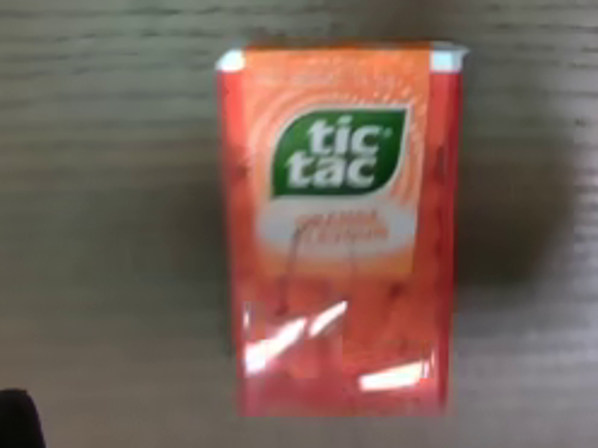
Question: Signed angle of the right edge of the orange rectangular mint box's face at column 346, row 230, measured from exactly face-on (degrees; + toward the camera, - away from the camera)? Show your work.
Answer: Normal (right, down, forward): (-0.07, 0.34, -0.94)
Result: 1

